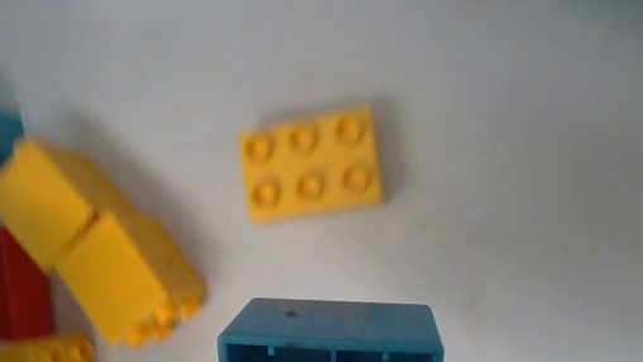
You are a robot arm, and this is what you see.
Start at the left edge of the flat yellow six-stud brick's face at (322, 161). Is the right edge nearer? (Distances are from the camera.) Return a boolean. true
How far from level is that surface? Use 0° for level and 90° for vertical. 1°
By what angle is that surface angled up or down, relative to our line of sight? up by 12°
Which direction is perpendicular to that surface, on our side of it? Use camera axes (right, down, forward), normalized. [-0.22, -0.17, -0.96]
